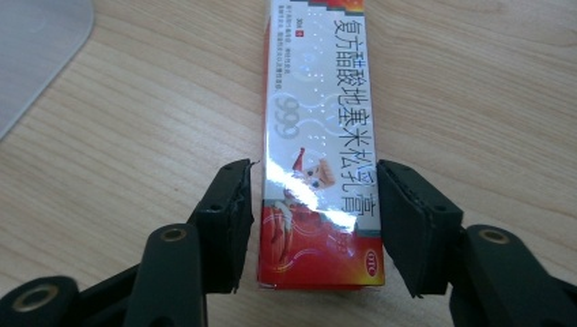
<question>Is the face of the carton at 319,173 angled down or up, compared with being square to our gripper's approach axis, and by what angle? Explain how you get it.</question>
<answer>Normal (right, down, forward): [0.06, -0.25, -0.97]
Fingers: [-0.01, -0.31, 0.95]
Result: up by 32 degrees</answer>
